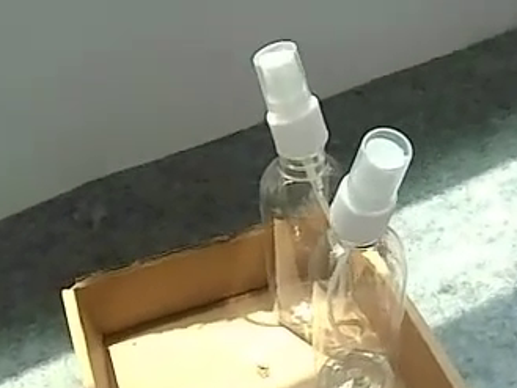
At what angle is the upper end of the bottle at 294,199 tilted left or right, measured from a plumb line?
5 degrees right
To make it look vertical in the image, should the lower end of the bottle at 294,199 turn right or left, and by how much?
turn it 1 degree right
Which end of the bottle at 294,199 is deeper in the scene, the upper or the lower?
lower
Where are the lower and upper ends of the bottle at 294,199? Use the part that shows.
292,342 and 298,40
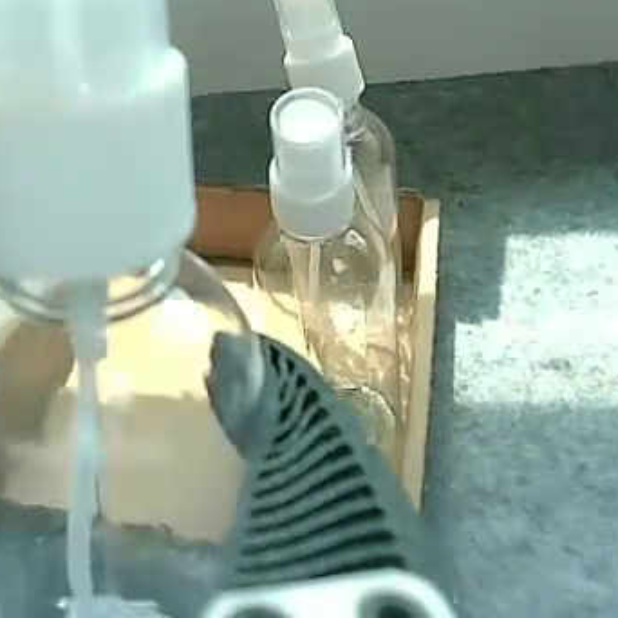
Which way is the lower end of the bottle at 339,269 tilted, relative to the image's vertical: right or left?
right
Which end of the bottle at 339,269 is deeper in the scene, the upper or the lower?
lower
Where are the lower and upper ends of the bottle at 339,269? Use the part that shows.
397,462 and 285,91
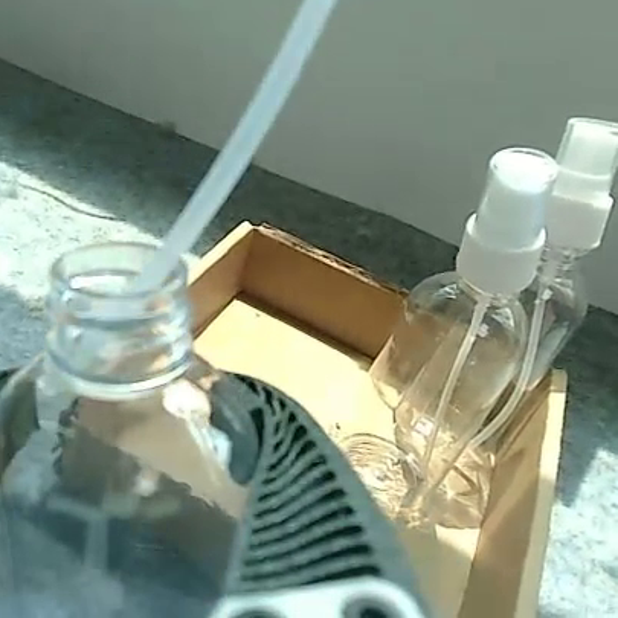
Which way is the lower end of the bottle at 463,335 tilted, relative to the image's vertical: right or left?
left
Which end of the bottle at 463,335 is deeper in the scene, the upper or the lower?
lower
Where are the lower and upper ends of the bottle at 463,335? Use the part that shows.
399,518 and 529,149
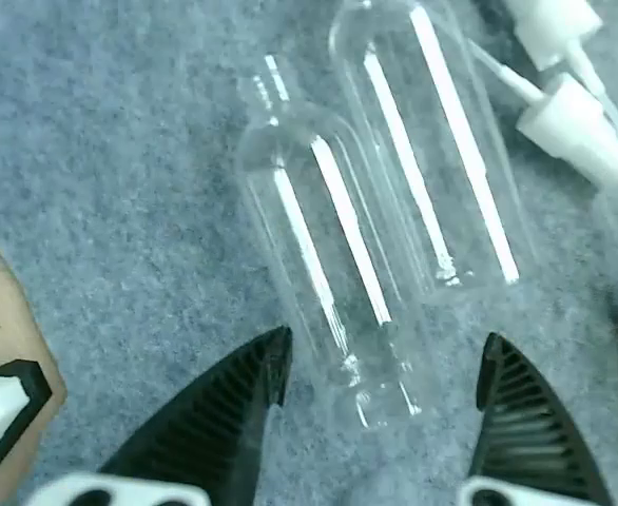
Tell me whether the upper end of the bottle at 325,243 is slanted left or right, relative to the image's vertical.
left
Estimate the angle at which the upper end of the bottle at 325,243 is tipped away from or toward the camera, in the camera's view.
2 degrees toward
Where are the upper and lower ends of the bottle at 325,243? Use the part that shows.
264,56 and 384,426
